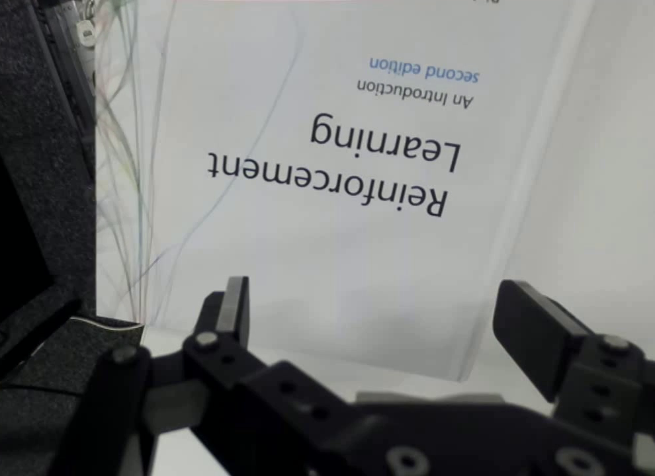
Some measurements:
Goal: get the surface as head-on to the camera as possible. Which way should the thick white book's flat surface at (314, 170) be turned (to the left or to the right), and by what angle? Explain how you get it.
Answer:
Normal (right, down, forward): [-0.02, 0.33, -0.94]
Result: turn it 3 degrees to the right
